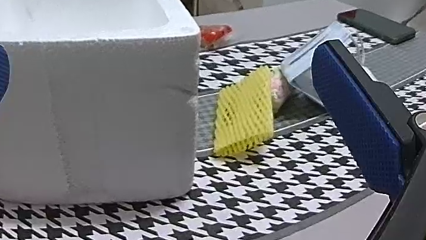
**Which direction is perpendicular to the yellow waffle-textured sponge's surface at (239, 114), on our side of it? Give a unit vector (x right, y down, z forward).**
x=-0.54, y=-0.66, z=-0.52

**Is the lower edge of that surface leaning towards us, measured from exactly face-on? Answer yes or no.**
yes

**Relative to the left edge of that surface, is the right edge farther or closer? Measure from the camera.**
closer

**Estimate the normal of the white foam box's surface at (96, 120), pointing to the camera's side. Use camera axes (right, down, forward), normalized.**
x=0.30, y=0.57, z=-0.77

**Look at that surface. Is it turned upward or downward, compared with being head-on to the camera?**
down

